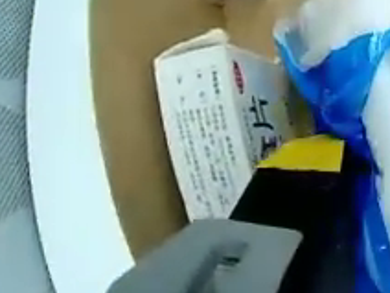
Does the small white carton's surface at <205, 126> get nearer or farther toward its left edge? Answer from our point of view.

Farther

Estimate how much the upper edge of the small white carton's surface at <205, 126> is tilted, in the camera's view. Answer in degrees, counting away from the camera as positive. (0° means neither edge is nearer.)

-6

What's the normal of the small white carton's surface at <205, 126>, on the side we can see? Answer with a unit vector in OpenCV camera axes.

[-0.54, 0.13, -0.83]

